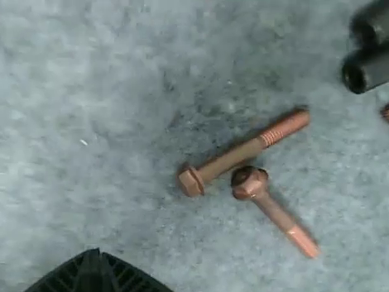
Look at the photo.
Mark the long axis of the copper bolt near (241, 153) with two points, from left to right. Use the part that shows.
(181, 187) and (309, 113)
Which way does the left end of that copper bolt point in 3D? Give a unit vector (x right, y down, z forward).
(-0.84, 0.49, -0.23)
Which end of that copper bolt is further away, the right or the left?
the right end
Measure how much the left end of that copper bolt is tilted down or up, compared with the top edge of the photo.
30° down
